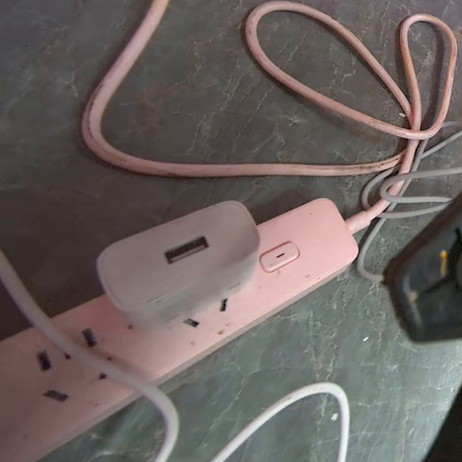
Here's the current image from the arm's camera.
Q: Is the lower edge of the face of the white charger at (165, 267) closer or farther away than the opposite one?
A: Closer
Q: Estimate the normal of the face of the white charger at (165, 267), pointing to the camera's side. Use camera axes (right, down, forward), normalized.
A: (-0.02, -0.31, -0.95)
